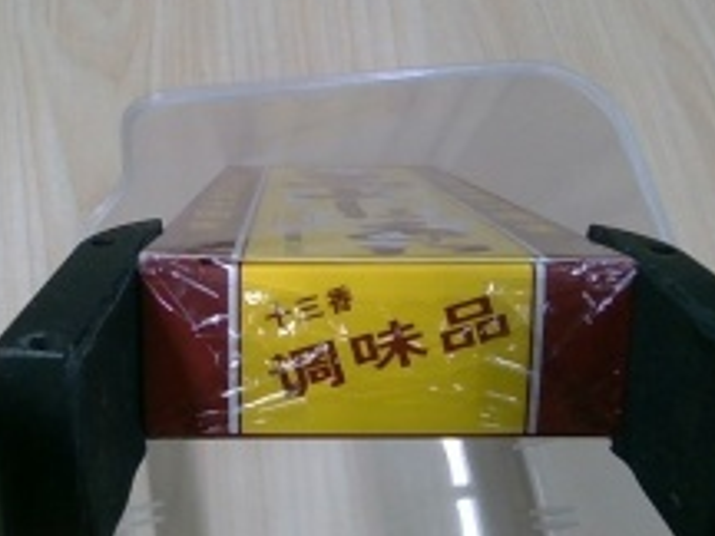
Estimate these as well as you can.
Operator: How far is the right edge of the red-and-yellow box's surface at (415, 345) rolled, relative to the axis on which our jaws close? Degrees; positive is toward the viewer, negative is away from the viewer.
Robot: -2
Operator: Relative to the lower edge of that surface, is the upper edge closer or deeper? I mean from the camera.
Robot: closer
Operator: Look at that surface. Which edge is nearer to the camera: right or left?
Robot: left
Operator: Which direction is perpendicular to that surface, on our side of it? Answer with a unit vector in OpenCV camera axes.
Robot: (0.12, 0.22, -0.97)
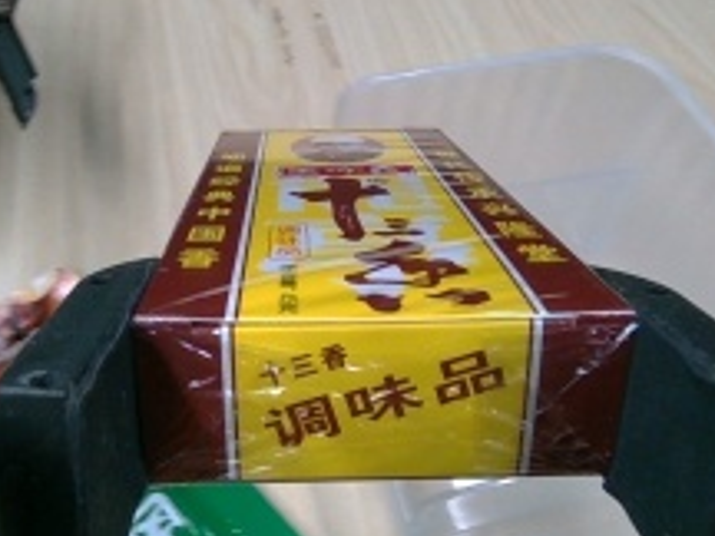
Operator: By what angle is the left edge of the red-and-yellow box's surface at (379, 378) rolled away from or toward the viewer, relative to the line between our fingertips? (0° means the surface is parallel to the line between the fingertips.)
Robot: 1 deg toward
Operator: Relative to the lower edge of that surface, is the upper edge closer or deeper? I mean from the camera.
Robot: closer
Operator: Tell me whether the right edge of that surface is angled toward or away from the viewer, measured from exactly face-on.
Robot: away
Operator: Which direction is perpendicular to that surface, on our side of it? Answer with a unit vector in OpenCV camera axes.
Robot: (0.11, 0.29, -0.95)
